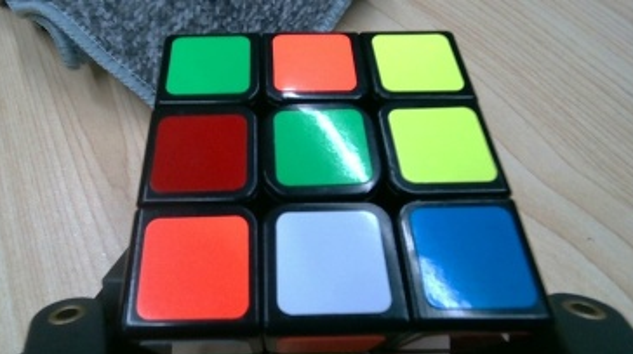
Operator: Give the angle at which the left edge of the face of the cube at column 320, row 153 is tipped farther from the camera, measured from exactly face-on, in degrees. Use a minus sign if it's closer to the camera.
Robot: -8
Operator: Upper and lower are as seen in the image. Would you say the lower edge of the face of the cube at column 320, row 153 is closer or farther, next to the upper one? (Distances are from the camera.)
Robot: Closer.
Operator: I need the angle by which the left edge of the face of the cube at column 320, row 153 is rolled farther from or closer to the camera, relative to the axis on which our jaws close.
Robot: Farther by 1 deg.
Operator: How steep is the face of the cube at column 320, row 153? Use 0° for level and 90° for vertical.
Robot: 1 deg.
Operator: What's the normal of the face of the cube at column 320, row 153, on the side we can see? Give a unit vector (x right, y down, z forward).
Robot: [0.10, -0.54, -0.84]
